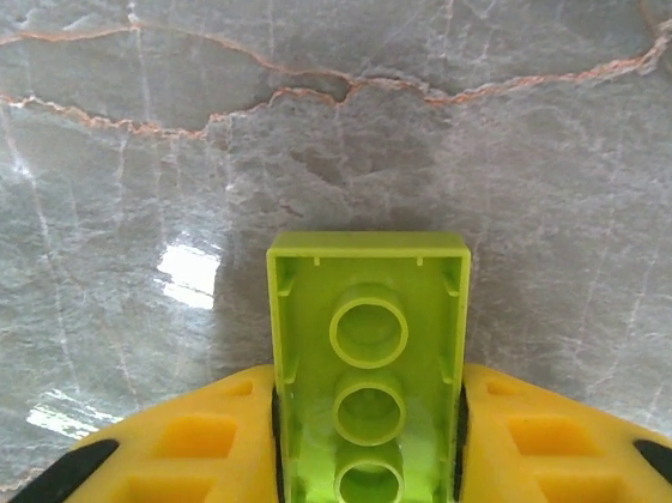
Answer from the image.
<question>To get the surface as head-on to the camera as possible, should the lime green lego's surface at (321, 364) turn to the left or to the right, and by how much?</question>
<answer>turn it to the right by 7 degrees</answer>
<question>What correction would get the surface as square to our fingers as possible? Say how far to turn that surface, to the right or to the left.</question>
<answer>0 degrees</answer>
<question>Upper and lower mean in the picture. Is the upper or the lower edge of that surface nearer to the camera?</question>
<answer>the upper edge</answer>
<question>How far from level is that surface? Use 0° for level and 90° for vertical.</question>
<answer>1 degree</answer>
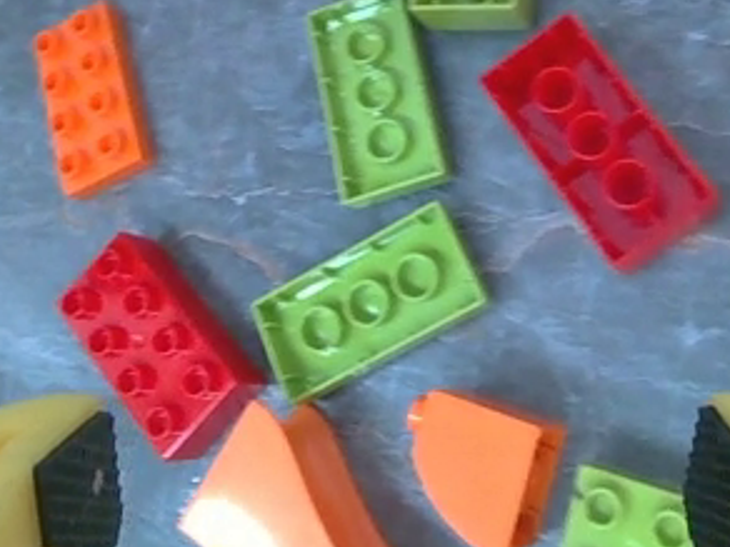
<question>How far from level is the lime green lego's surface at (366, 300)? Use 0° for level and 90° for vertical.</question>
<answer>2 degrees</answer>
